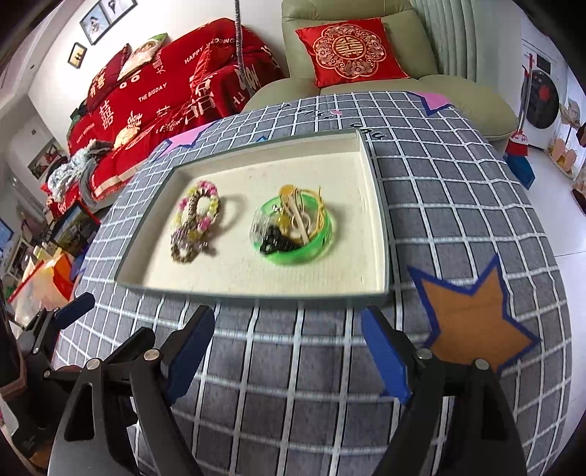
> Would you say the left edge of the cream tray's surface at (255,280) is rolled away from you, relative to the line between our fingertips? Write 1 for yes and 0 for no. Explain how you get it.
Normal (right, down, forward): x=-0.23, y=-0.57, z=-0.79
Line between the fingertips: x=1.00, y=0.00, z=0.03
Result: 1
